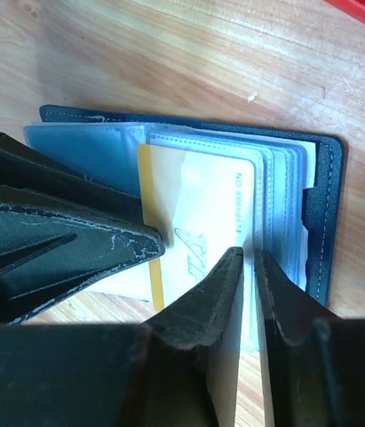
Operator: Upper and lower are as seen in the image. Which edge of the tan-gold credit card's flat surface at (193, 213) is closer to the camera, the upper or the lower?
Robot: upper
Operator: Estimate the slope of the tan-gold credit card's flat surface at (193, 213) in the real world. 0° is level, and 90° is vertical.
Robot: 4°
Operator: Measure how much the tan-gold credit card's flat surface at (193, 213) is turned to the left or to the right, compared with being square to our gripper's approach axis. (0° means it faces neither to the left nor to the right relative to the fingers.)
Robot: left by 29°
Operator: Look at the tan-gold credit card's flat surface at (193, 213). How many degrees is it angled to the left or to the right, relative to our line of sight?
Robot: left by 38°
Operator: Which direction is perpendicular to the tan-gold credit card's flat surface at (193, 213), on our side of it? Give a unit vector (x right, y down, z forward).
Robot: (-0.59, 0.35, -0.72)
